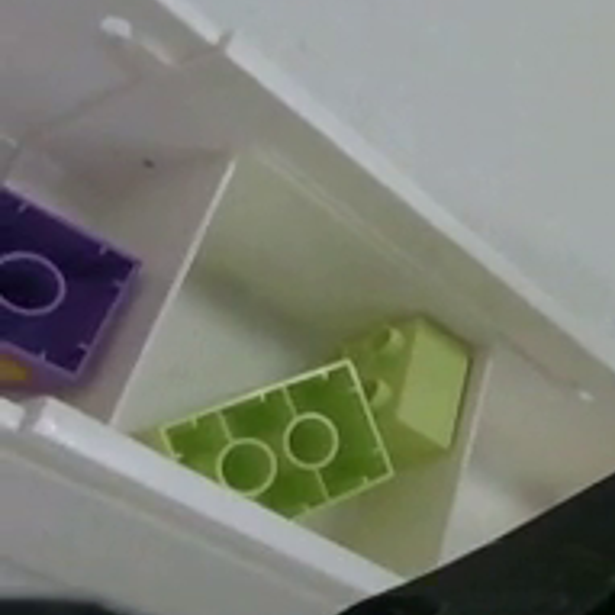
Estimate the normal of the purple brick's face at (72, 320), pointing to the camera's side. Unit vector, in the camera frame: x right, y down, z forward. [0.49, -0.36, -0.80]
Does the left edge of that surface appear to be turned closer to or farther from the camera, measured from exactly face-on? Closer
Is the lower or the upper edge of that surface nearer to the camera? The lower edge
